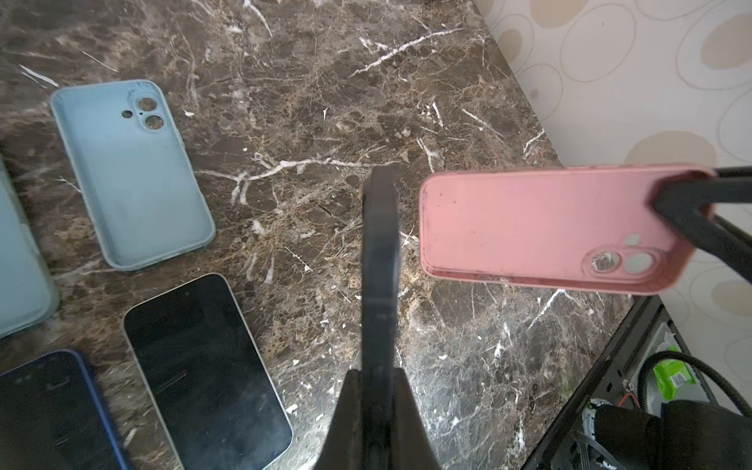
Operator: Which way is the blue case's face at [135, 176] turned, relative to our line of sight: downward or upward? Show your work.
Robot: Normal (right, down, forward): x=0.38, y=-0.26, z=-0.89
Result: upward
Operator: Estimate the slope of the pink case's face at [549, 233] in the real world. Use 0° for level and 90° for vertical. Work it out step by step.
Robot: Normal (right, down, forward): x=-0.23, y=0.45, z=-0.86
Up: x=0.39, y=-0.27, z=-0.88
Result: 57 degrees
